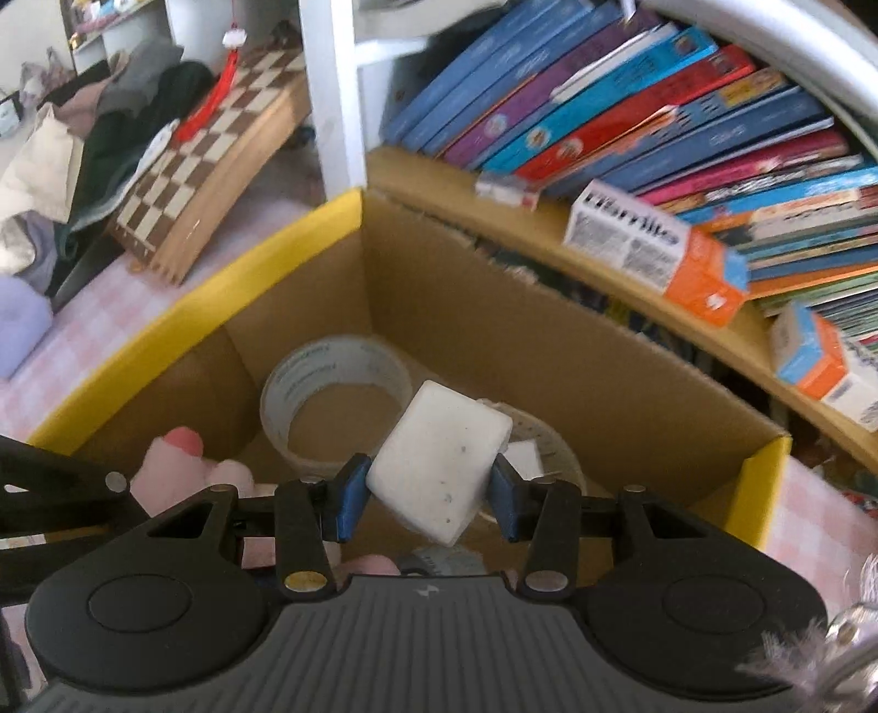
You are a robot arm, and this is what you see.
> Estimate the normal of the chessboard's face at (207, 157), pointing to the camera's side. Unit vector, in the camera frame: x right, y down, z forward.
[-0.21, -0.26, -0.94]
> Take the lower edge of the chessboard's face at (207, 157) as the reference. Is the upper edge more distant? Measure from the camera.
Yes
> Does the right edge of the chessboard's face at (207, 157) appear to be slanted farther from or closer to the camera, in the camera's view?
Closer to the camera
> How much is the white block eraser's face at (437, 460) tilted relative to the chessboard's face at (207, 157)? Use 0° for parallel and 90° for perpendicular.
16 degrees
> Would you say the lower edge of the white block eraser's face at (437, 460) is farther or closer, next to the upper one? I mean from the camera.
Closer
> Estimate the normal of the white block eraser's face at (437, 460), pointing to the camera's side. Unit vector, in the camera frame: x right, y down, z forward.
[-0.11, -0.51, -0.85]
